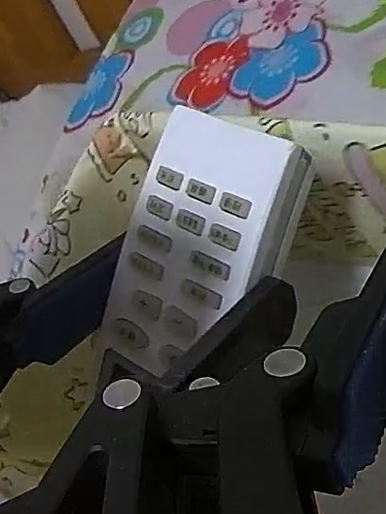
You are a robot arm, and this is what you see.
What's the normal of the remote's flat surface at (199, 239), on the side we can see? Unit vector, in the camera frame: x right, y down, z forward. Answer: x=-0.54, y=-0.14, z=-0.83
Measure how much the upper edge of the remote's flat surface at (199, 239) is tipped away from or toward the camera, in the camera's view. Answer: away by 12°
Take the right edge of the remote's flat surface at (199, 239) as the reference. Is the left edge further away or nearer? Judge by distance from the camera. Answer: further away
